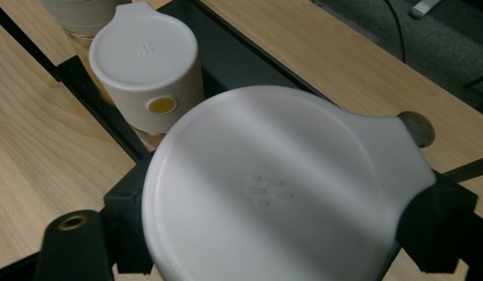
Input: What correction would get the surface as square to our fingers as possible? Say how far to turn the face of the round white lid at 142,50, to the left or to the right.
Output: turn it 6 degrees left
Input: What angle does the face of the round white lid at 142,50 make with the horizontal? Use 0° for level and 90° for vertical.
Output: 1 degree
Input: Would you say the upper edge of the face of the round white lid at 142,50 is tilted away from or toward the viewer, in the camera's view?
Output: away
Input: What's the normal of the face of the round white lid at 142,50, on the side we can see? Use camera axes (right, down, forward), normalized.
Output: (0.06, -0.42, -0.91)
